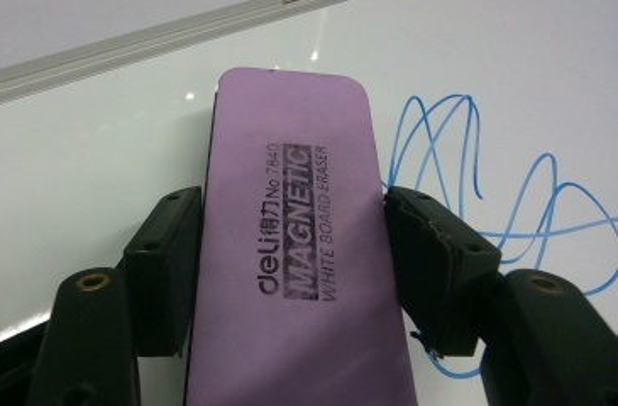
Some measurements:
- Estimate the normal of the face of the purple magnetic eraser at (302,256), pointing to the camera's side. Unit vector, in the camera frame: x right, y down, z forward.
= x=0.20, y=-0.42, z=-0.89
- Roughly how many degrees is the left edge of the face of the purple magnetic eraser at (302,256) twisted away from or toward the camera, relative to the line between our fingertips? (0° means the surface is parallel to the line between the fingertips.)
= toward by 4°
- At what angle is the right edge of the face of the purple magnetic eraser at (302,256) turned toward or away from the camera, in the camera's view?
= away by 11°
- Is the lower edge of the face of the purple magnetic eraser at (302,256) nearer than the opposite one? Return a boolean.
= true
